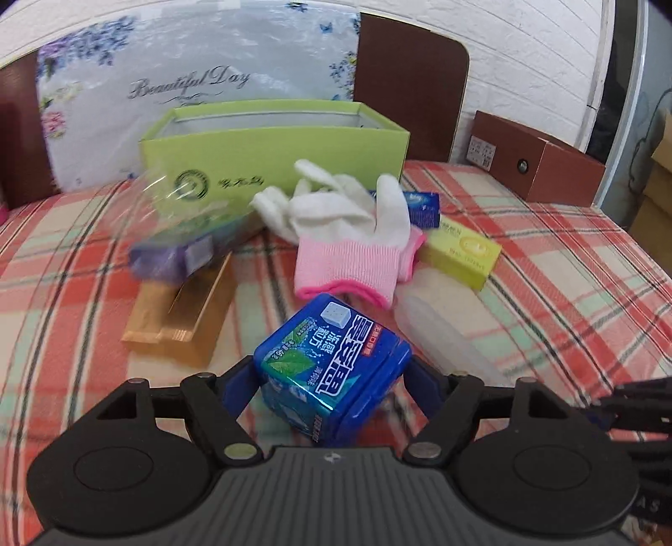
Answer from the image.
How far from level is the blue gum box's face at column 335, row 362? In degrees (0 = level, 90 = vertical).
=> 2 deg.
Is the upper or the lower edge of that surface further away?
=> Upper.
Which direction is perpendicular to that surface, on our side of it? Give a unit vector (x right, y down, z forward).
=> (0.09, -0.76, -0.64)
